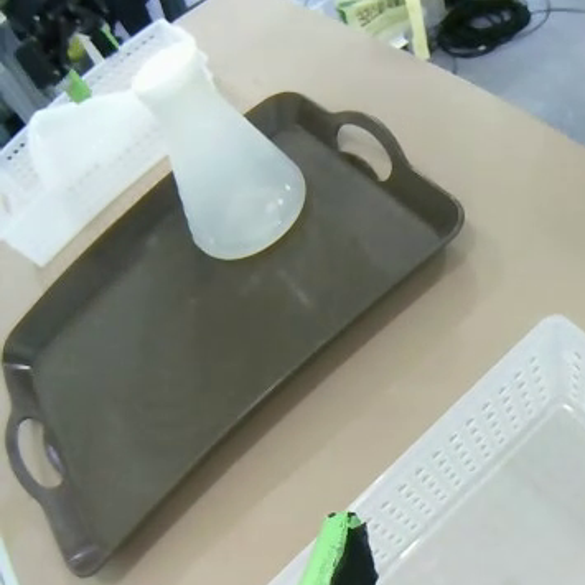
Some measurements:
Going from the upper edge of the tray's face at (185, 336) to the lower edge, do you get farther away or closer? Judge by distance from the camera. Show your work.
Normal (right, down, forward): (-0.41, -0.54, -0.74)
Result: Closer

